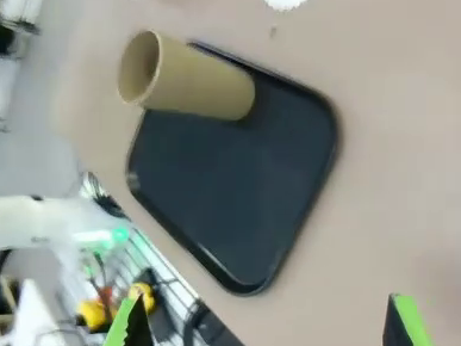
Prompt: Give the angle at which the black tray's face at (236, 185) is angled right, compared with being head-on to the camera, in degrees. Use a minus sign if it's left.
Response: -43

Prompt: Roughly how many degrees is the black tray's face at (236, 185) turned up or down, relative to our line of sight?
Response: 6° up

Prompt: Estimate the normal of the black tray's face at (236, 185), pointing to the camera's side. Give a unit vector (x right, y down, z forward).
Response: [-0.70, -0.09, -0.71]

